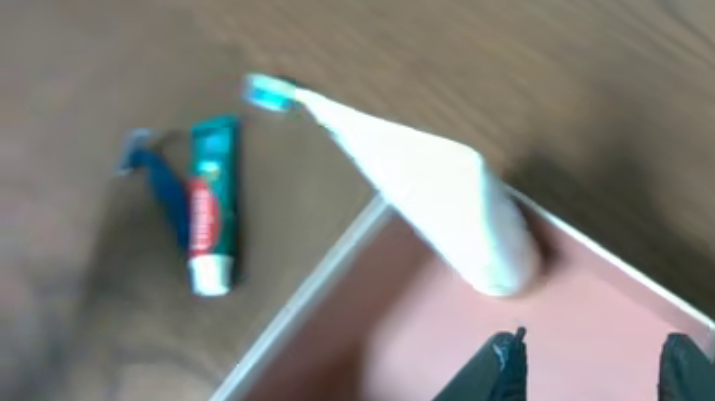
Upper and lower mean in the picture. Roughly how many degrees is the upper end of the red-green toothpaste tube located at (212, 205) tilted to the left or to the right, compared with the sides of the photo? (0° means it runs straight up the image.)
2° right
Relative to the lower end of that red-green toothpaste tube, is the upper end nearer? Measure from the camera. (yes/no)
no
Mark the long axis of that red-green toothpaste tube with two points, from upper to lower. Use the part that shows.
(215, 116) and (210, 295)
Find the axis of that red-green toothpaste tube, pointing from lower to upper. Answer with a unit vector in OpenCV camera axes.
x=-0.09, y=-0.87, z=0.48
